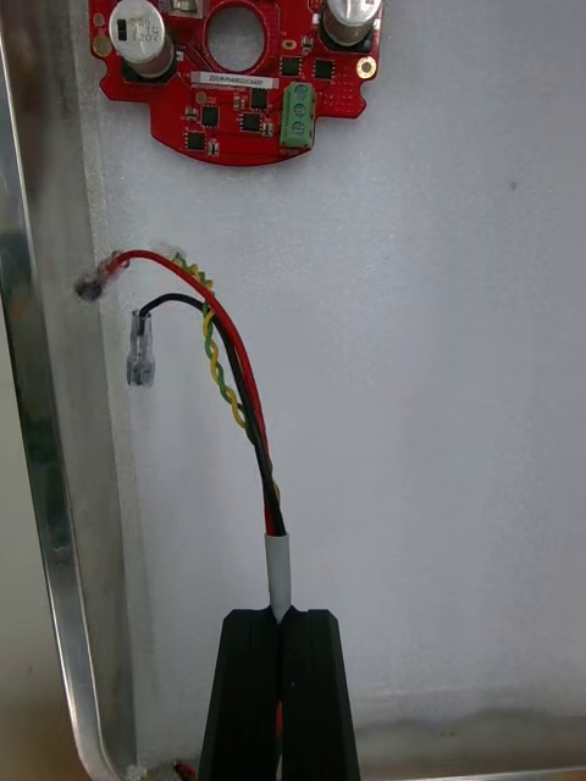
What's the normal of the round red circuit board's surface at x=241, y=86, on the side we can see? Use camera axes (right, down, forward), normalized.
[0.05, 0.30, -0.95]
